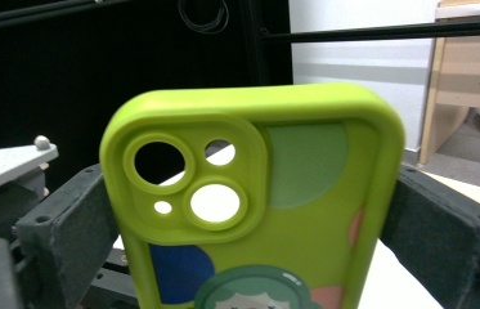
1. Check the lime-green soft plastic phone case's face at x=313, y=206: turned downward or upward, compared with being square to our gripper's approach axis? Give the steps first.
Normal (right, down, forward): (0.04, 0.45, -0.89)
Fingers: (-0.07, -0.31, 0.95)
Result: Down.
